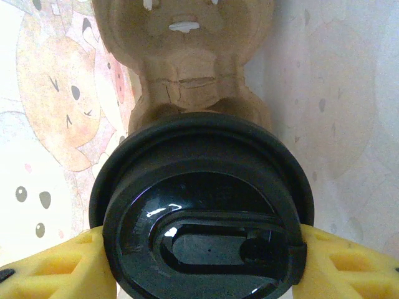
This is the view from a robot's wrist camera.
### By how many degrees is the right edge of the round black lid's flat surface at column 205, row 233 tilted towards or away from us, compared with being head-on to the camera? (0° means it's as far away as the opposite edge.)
0°.

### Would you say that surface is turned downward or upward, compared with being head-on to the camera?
Down.

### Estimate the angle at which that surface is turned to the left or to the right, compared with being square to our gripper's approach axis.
1° left.

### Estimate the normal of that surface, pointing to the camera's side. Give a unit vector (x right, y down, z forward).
[-0.02, 0.24, -0.97]

